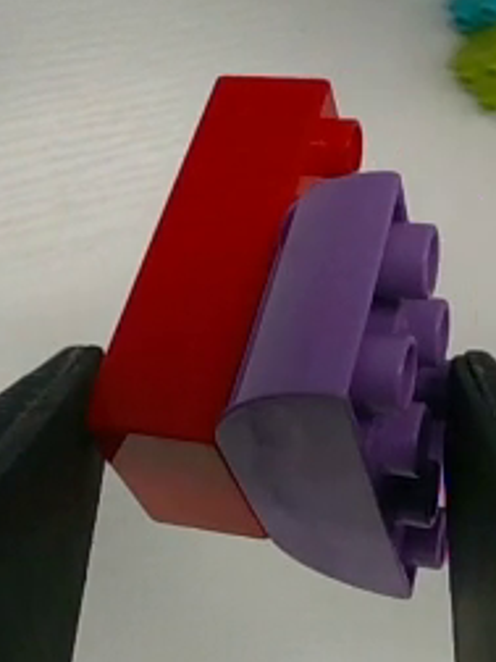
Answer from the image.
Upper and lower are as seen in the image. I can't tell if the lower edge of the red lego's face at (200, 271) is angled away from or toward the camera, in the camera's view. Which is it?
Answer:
Toward.
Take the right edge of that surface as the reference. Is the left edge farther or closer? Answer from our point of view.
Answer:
Farther.
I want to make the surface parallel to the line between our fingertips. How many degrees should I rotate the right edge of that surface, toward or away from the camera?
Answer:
Turn it away from the camera by 13°.
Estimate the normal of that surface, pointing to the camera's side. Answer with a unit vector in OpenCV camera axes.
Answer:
(-0.26, -0.53, -0.81)
